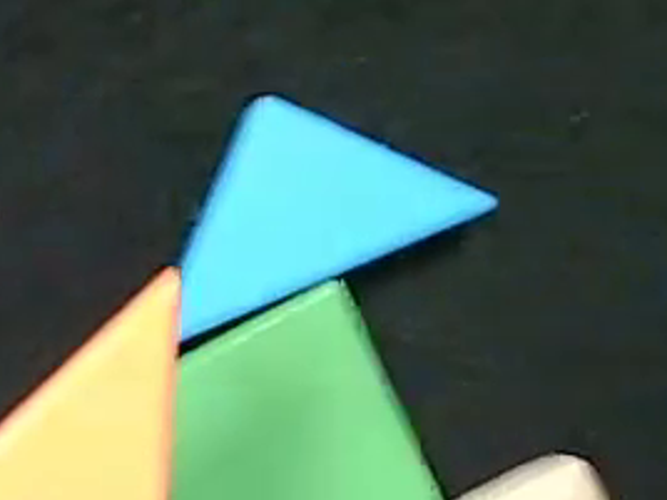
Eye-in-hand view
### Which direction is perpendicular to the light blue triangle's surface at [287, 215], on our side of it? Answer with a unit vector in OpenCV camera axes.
[0.27, -0.10, -0.96]

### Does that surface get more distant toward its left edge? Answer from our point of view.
no

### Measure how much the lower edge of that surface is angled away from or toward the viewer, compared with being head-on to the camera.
toward by 8 degrees

